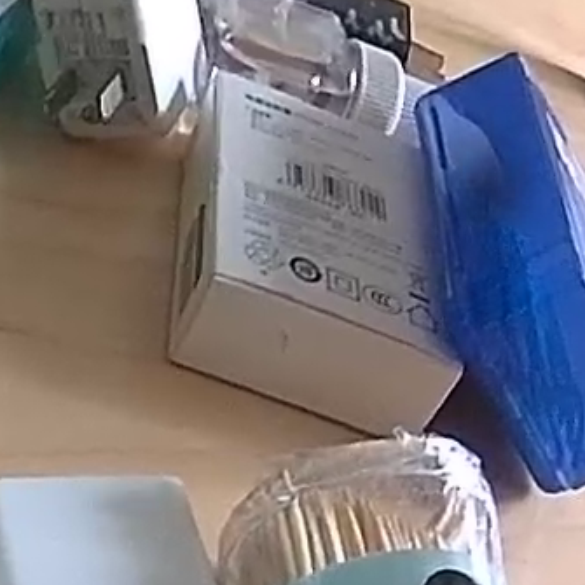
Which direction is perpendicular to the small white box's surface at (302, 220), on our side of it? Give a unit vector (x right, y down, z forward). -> x=0.40, y=-0.71, z=-0.59
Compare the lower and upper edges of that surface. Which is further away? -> Upper
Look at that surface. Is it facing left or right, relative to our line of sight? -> Right
